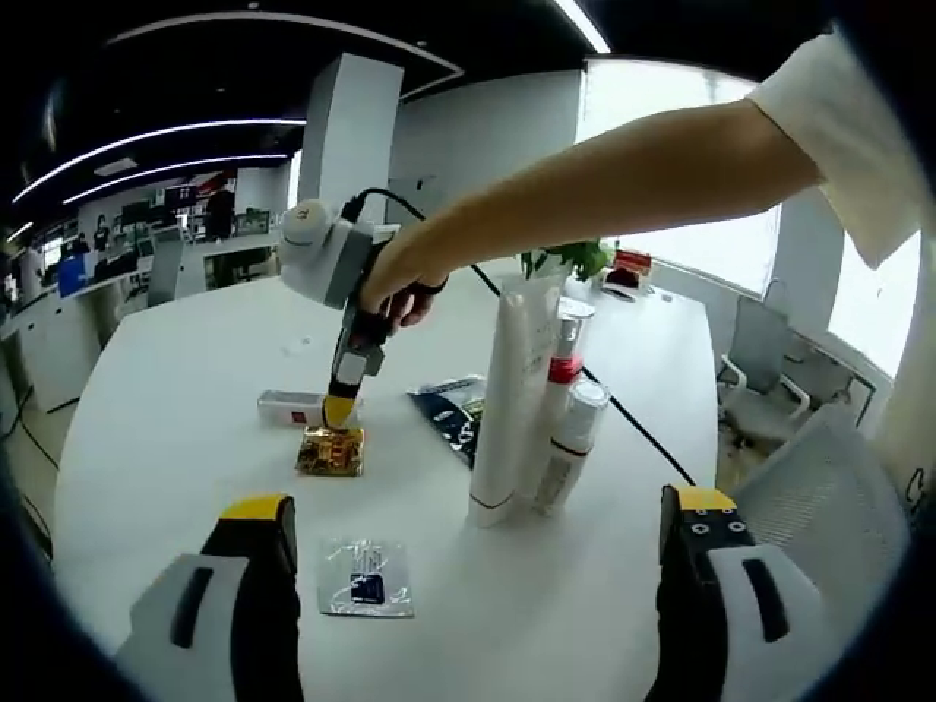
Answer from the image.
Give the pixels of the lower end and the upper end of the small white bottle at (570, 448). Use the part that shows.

(544, 513) and (591, 380)

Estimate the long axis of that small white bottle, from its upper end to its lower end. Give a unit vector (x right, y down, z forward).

[-0.10, 0.92, 0.39]

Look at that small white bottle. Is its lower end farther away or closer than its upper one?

farther away

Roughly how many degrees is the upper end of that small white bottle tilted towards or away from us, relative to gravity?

away by 2 degrees

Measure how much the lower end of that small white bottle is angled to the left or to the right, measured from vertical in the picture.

left by 20 degrees

